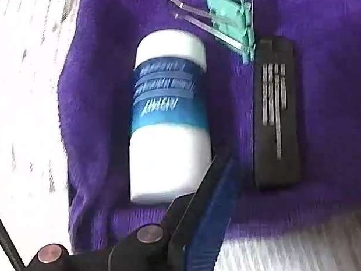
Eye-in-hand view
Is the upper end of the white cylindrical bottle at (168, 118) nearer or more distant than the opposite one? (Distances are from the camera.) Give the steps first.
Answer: Ends: upper (173, 29); lower (169, 207)
Axis, lower to upper (right, down, forward): [0.01, -0.93, 0.36]
Result: More distant.
